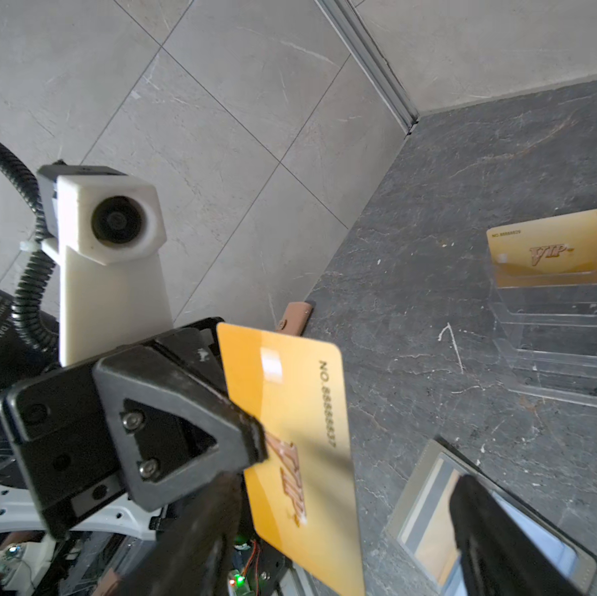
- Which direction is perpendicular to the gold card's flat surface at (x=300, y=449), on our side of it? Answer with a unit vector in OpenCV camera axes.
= x=-0.68, y=0.25, z=-0.69
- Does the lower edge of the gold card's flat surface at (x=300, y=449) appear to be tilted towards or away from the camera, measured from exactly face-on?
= away from the camera
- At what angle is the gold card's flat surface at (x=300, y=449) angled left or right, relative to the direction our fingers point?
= 34 degrees left
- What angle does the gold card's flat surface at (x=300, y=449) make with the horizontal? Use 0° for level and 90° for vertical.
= 45 degrees
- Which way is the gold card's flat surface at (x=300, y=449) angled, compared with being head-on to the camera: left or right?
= left
